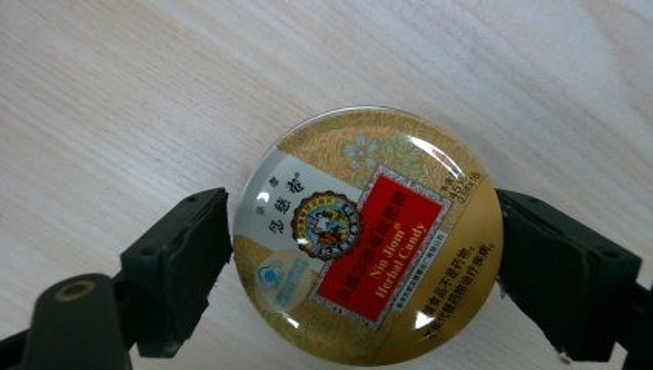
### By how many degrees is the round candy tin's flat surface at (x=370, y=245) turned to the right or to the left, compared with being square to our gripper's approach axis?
2° to the left

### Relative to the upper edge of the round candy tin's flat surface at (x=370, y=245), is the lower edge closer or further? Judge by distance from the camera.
further

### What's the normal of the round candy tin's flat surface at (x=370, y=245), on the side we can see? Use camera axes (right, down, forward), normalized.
x=-0.03, y=0.19, z=-0.98

